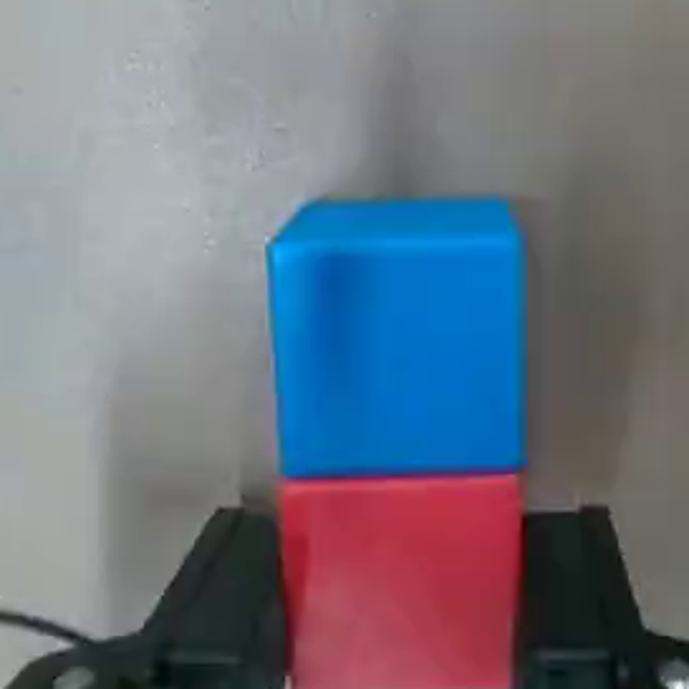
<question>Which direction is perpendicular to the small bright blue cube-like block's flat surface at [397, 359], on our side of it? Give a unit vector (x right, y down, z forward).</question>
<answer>x=-0.05, y=0.22, z=-0.97</answer>
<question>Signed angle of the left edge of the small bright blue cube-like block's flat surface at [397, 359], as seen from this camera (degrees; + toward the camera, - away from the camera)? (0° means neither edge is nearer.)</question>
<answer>0</answer>
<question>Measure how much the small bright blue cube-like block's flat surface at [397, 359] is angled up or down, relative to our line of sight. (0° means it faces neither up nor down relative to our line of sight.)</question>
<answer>Down by 14 degrees</answer>
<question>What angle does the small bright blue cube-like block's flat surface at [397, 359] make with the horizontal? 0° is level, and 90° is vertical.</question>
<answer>2 degrees</answer>
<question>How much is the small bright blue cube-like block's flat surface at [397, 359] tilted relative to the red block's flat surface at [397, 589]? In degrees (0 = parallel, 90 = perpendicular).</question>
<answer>3 degrees</answer>
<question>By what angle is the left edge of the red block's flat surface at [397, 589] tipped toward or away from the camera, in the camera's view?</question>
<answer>Away by 3 degrees</answer>
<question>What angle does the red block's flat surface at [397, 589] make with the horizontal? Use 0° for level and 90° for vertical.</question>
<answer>1 degree</answer>
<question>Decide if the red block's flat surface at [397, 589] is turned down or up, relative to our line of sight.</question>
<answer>Down</answer>
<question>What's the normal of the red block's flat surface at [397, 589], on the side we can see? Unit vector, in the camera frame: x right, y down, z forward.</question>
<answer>x=-0.10, y=0.23, z=-0.97</answer>
